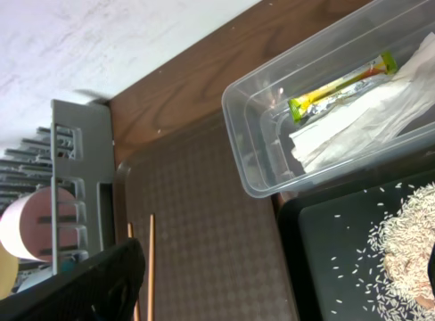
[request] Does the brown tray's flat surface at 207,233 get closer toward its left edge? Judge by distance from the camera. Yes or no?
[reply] no
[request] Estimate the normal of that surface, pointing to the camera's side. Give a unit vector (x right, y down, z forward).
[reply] x=-0.61, y=-0.16, z=-0.78
